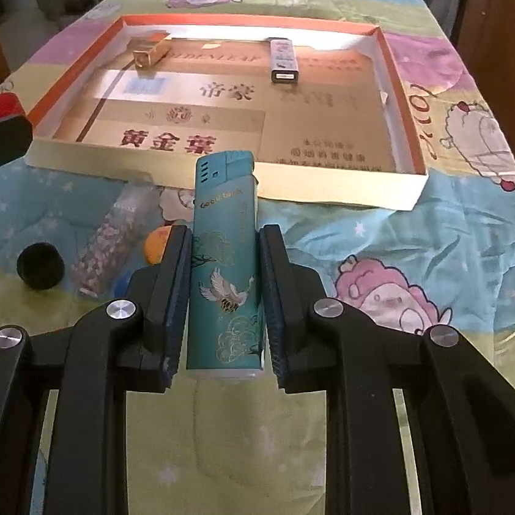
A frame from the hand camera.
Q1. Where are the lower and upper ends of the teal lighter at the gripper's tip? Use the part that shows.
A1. (225, 370) and (223, 150)

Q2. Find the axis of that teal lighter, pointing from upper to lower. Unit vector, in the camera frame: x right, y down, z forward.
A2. (0.06, 0.91, -0.42)

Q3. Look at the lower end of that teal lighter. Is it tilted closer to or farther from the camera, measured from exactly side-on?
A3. Closer.

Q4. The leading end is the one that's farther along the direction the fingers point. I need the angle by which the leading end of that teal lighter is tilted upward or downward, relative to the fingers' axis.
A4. 32 deg up.

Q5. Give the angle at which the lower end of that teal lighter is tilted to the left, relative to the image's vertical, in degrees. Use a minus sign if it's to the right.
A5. -1

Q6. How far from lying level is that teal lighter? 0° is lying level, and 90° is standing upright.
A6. 6 deg.

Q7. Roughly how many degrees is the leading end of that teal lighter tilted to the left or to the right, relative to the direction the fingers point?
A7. 1 deg left.

